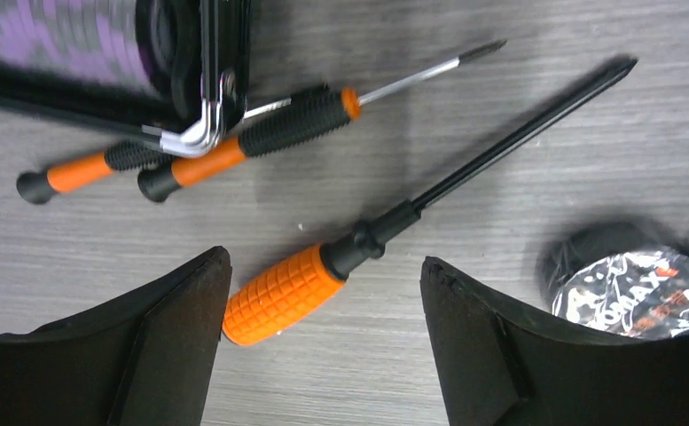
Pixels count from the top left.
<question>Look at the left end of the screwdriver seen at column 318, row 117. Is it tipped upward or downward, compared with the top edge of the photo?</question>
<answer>down</answer>
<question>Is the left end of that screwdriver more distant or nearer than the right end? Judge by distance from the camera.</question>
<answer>more distant</answer>
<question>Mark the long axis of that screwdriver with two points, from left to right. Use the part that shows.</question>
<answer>column 141, row 190 and column 506, row 42</answer>
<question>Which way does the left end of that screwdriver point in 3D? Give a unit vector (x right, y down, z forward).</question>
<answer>[-0.93, 0.31, 0.21]</answer>
